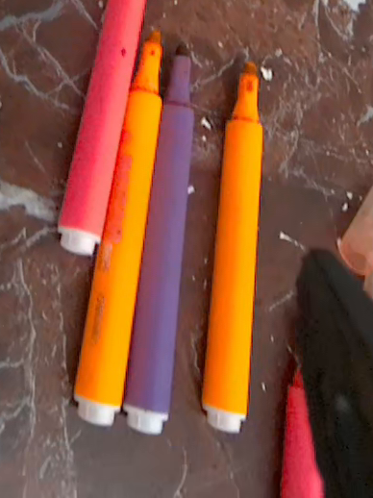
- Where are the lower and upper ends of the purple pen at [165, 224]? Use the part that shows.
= [144, 432] and [183, 53]
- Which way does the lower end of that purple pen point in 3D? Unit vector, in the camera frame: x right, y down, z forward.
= x=-0.13, y=0.99, z=-0.07
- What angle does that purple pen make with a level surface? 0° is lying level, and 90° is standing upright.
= 1 deg
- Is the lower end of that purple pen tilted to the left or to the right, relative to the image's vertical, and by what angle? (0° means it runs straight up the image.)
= left by 6 deg
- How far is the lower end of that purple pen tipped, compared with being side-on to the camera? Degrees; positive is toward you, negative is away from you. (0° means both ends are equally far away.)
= 6
